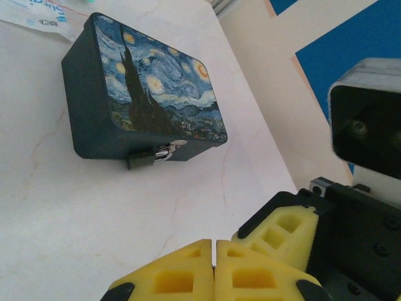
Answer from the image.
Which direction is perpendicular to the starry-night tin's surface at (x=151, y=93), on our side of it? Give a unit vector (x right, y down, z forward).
(0.72, -0.37, -0.59)
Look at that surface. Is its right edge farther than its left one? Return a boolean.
true
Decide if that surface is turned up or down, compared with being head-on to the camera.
up
